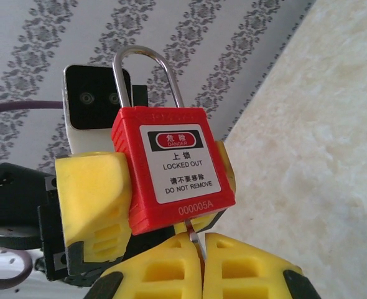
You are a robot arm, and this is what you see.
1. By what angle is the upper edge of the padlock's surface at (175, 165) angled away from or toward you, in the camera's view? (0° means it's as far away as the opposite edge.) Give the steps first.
Normal (right, down, forward): [0.39, -0.37, -0.84]
Result: Away by 20 degrees.
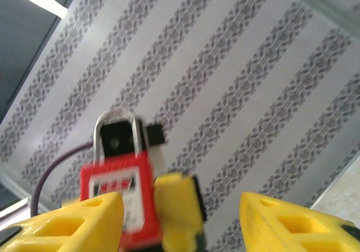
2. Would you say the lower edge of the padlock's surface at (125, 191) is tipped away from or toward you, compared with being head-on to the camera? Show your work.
Normal (right, down, forward): [-0.05, -0.51, -0.86]
Result: Toward.
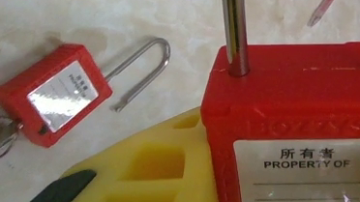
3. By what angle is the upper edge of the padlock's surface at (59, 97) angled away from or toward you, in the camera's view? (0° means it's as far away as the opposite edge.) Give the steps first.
Normal (right, down, forward): [0.66, 0.16, -0.73]
Result: Toward by 10 degrees.
